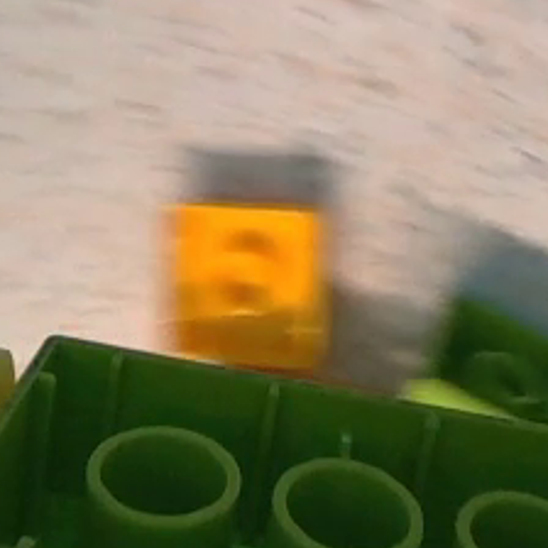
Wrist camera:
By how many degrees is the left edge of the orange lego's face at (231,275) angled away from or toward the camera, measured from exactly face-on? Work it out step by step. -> Normal (right, down, forward): x=-0.15, y=0.08, z=-0.99
Result: 11 degrees away
